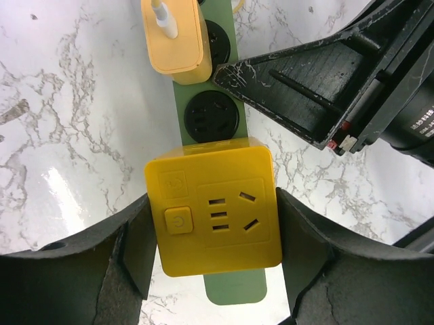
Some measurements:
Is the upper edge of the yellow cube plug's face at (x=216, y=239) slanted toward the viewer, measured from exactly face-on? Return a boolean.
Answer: True
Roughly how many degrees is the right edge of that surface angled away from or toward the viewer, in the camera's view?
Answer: Toward the viewer by 2°.
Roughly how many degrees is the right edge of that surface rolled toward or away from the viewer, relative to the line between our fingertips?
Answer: Toward the viewer by 1°.
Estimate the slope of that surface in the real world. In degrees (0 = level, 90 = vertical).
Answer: 22°.
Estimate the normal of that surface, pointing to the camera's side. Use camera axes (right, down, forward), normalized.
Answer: [-0.04, 0.12, -0.99]
